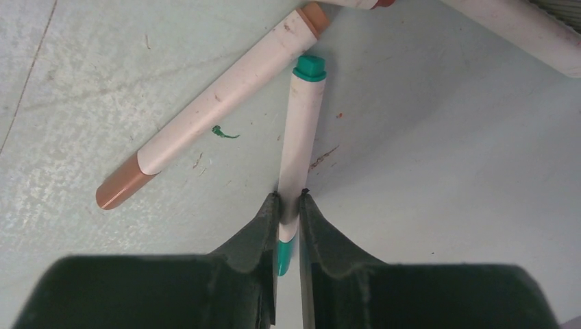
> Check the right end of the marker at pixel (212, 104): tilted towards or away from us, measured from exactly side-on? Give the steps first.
Ends: right (322, 11); left (97, 204)
Axis, left to right (right, down, forward): (0.78, -0.54, -0.31)
Result: Towards
